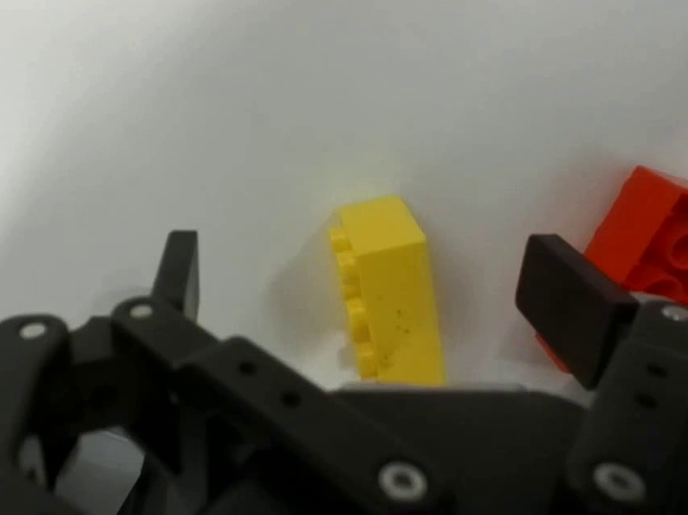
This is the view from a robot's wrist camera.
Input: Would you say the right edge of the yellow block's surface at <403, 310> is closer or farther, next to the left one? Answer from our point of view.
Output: Farther.
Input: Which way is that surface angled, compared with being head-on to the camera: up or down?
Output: Down.
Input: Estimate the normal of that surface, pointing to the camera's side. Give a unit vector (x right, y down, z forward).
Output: [0.14, 0.46, -0.87]
